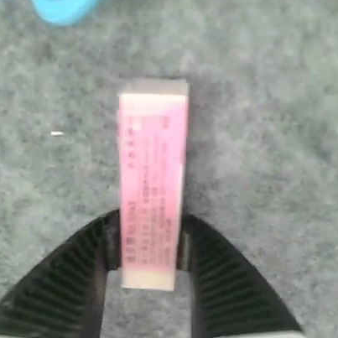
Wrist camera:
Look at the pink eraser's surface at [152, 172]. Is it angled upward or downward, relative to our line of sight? down
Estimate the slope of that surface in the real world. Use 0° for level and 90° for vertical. 8°
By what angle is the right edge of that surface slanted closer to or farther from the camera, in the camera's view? 9° closer
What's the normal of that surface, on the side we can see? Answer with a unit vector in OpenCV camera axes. [-0.09, 0.54, -0.84]
